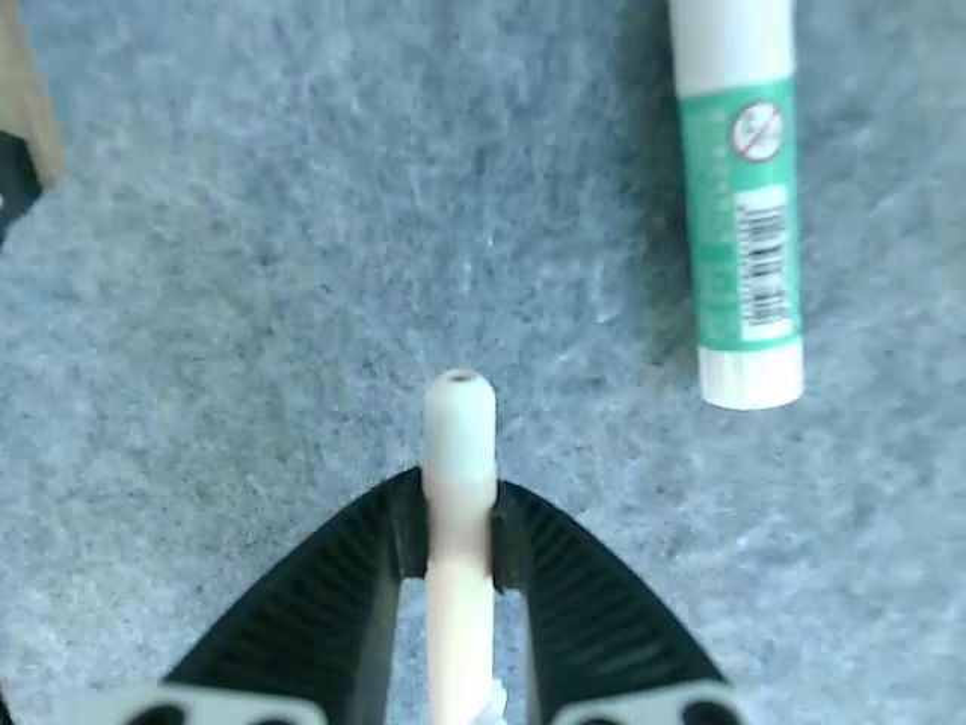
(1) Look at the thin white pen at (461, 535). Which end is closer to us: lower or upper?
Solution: Upper.
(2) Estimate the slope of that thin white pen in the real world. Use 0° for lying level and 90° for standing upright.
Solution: 2°.
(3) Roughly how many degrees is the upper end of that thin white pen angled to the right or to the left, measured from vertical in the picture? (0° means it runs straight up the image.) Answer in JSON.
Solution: {"direction": "left", "degrees": 1}
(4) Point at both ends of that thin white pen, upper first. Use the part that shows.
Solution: (459, 369) and (463, 724)
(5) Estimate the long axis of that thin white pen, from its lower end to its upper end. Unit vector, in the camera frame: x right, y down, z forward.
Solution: x=0.00, y=-0.95, z=-0.32
